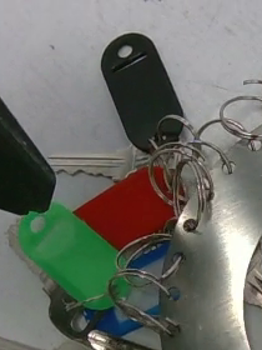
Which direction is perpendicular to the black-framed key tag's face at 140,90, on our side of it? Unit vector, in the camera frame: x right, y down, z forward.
[-0.35, -0.30, -0.89]
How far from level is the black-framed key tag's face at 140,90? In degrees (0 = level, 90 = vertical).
4 degrees
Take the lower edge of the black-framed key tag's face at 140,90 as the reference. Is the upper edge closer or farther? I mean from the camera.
Farther
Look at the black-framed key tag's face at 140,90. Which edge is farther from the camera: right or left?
Left
